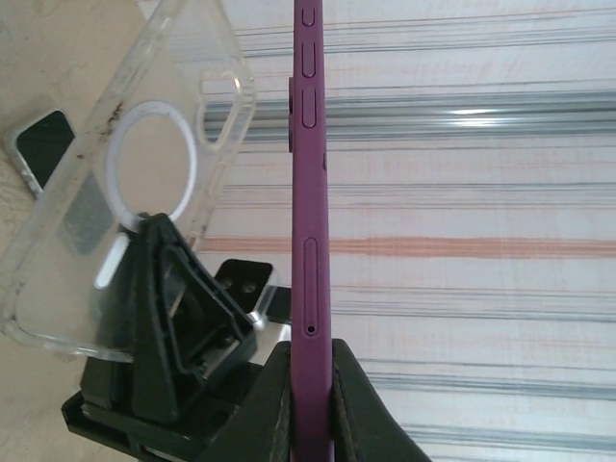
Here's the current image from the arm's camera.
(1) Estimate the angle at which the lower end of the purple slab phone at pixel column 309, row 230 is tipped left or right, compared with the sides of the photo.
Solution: 1° right.
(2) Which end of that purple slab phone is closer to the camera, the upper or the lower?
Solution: Lower.
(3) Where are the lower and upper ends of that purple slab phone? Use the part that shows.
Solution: column 314, row 461 and column 305, row 0
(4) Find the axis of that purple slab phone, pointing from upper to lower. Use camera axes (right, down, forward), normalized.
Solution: [0.02, 0.95, -0.31]
